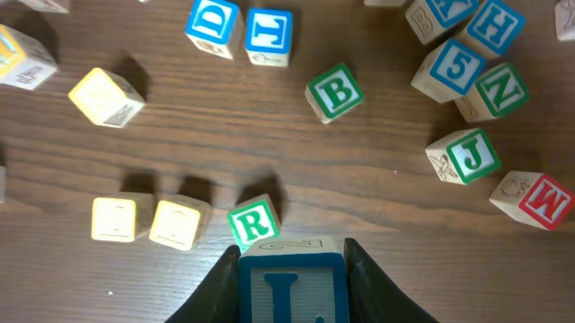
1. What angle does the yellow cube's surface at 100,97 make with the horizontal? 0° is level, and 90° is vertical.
1°
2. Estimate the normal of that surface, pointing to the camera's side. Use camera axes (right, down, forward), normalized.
x=0.02, y=0.03, z=-1.00
